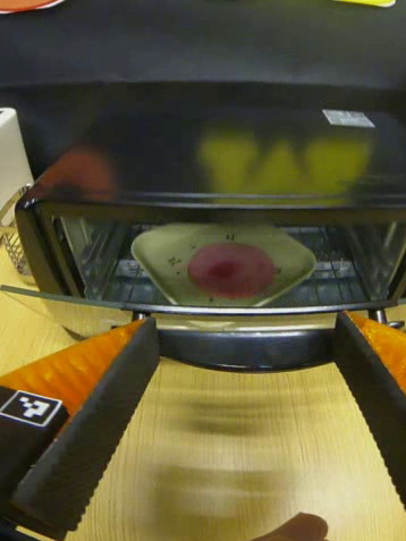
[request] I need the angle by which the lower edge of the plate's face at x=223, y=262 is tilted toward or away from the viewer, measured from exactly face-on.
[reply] toward by 40°
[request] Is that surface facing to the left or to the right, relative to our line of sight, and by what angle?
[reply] 0°
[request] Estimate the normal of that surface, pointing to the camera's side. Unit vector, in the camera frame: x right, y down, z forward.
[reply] [-0.04, -0.62, -0.78]
